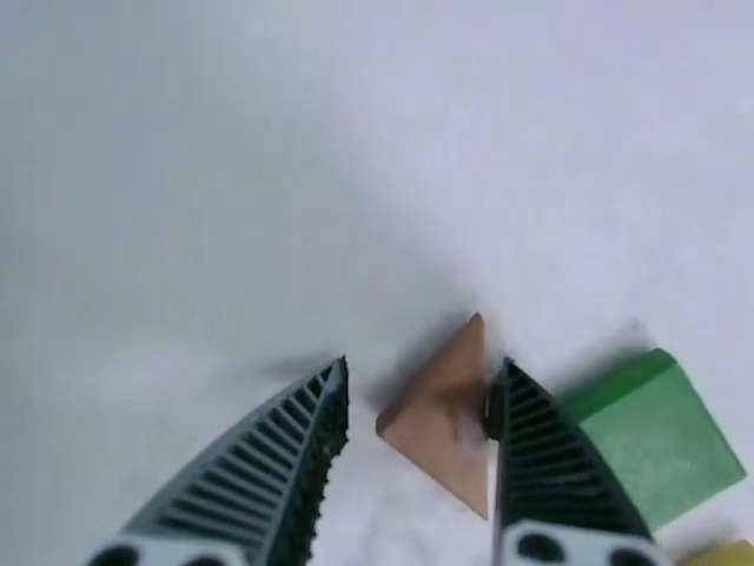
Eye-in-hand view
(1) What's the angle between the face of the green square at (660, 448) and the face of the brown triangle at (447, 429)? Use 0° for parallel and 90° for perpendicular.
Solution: 6 degrees
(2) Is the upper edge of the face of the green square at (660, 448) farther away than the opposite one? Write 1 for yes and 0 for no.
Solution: 0
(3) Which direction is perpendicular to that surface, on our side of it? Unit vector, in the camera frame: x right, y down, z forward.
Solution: (0.02, 0.28, -0.96)
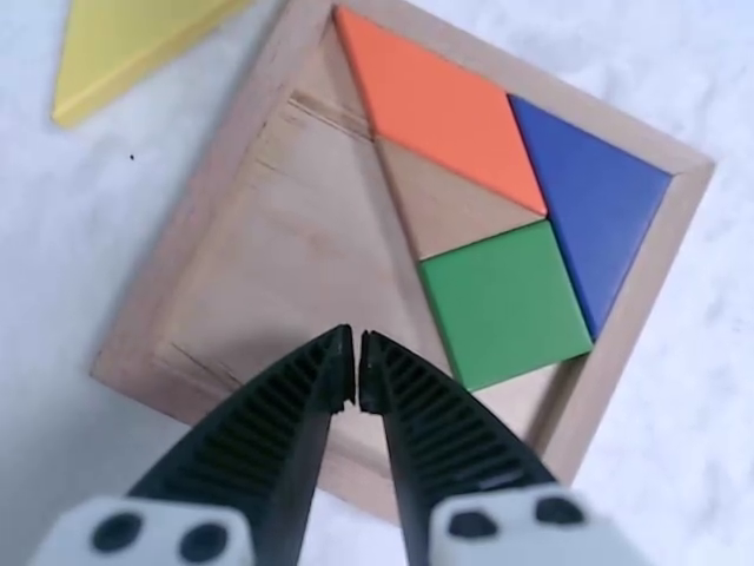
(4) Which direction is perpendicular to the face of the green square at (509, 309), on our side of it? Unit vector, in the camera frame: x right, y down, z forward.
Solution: (0.00, -0.08, -1.00)
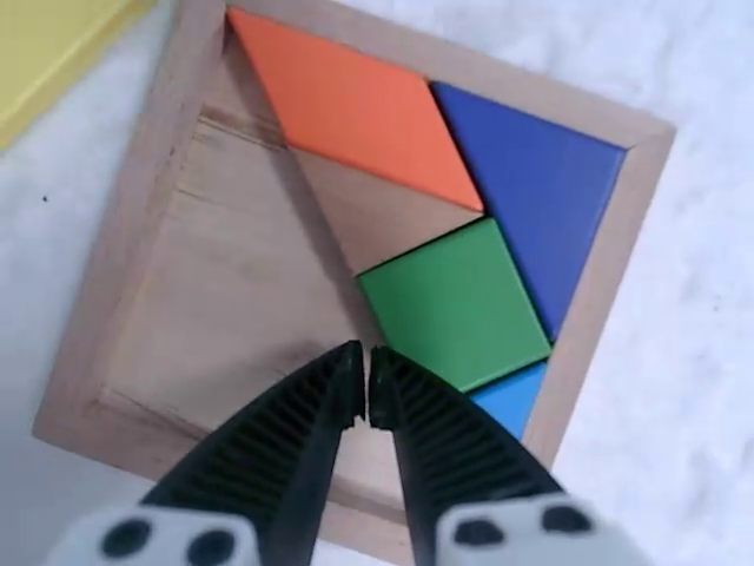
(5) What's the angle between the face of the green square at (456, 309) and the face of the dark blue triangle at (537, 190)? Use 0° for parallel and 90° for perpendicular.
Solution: 3 degrees
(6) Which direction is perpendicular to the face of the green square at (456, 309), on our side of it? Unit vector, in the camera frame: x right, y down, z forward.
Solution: (-0.04, 0.06, -1.00)
